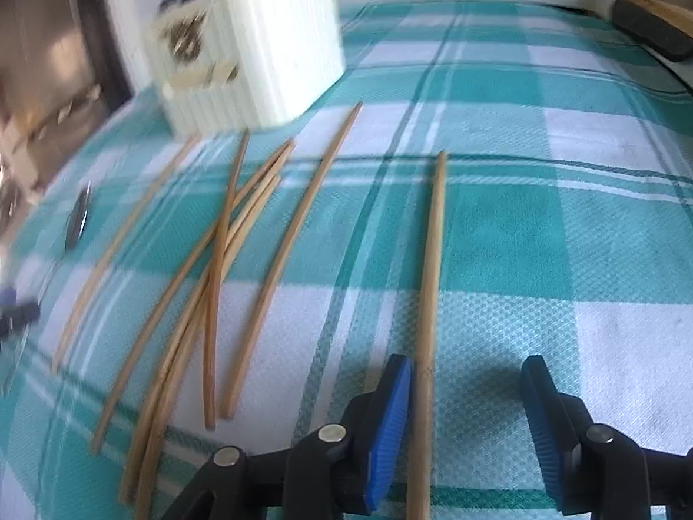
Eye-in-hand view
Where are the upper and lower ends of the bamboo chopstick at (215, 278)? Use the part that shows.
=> (246, 130) and (211, 430)
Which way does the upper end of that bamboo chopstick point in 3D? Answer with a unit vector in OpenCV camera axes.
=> (-0.12, -0.74, 0.66)
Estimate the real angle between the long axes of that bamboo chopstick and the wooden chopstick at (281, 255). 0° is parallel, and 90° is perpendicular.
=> 21 degrees.
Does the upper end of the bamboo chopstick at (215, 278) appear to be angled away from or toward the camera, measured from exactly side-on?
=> Away.
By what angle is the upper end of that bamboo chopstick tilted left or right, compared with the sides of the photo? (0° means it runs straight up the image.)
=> 7 degrees right.
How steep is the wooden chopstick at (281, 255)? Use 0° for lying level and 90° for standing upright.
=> 0 degrees.
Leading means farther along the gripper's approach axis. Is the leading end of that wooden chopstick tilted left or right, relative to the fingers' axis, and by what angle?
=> 2 degrees right.
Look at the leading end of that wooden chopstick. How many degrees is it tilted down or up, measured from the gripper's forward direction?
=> 37 degrees up.
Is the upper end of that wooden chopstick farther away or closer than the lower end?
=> Farther away.
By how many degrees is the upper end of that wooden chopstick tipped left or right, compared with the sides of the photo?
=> 23 degrees right.
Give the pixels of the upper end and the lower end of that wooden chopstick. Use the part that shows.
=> (361, 101) and (227, 419)
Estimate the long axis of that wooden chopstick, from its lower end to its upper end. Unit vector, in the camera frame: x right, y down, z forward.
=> (0.23, -0.77, 0.60)
